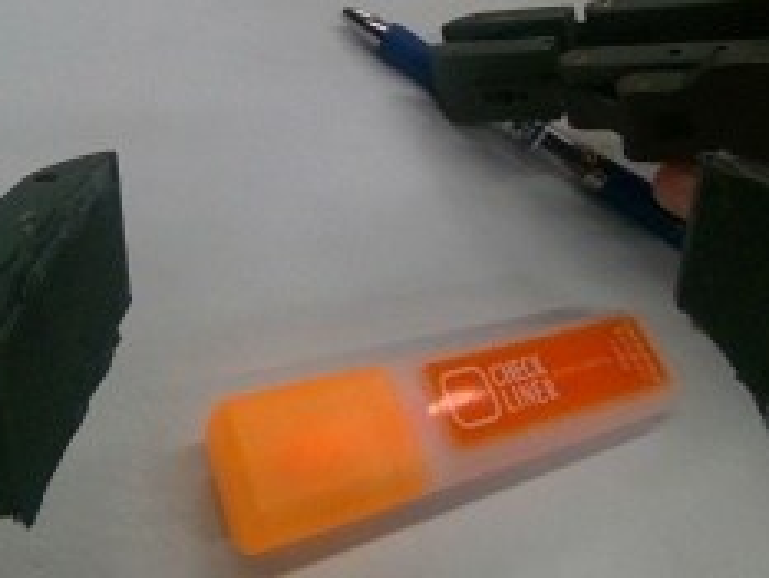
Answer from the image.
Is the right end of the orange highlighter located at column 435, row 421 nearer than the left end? no
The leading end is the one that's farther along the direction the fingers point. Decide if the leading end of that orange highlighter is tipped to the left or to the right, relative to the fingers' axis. right
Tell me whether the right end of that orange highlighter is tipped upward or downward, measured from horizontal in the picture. up
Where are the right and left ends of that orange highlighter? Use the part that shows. column 662, row 354 and column 213, row 485
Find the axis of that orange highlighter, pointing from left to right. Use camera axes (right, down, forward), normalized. [0.84, -0.15, 0.52]
